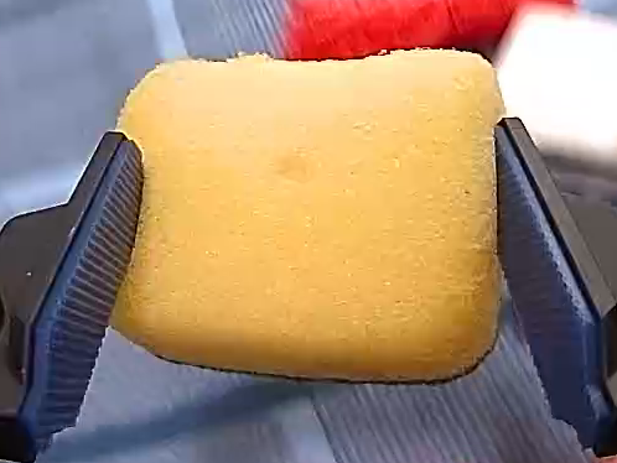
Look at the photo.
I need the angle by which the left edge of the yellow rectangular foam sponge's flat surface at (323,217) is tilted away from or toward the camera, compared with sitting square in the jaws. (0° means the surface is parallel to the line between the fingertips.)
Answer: Away from the camera by 9°
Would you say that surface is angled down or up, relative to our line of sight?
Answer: Up
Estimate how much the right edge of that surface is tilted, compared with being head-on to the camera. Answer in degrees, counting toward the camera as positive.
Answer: 7
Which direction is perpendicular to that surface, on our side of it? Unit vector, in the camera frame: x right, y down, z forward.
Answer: [-0.14, -0.33, -0.93]
